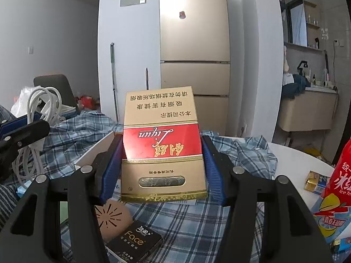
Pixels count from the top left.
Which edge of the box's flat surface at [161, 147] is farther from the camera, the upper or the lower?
upper
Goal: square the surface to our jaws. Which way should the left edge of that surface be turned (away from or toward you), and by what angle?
turn it toward me by 3°
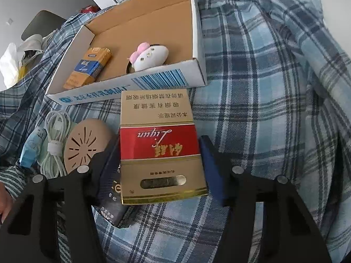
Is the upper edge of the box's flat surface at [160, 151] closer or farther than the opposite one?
farther
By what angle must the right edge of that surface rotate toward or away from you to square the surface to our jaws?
turn it toward me by 4°
